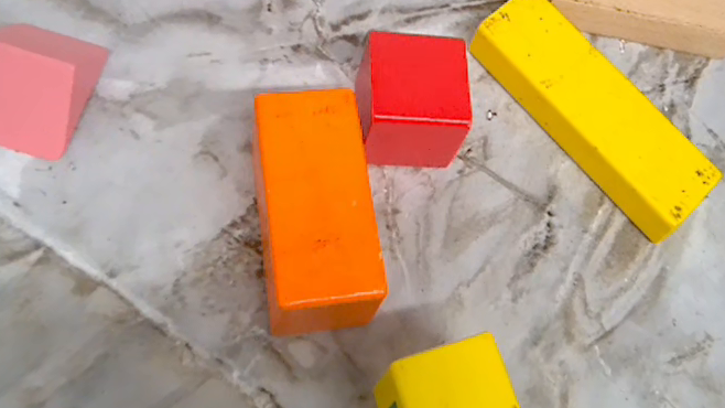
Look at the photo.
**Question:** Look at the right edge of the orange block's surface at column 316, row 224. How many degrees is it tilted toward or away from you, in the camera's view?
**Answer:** away by 7 degrees

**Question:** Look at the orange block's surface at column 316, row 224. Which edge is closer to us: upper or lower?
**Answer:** lower

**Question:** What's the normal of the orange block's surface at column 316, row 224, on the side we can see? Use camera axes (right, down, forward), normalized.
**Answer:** x=0.17, y=-0.36, z=-0.92

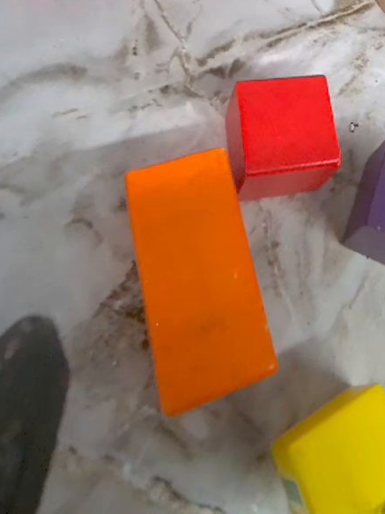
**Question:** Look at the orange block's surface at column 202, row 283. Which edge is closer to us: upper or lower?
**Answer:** lower

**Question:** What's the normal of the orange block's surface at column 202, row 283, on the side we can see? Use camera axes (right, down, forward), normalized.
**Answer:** x=0.01, y=-0.19, z=-0.98

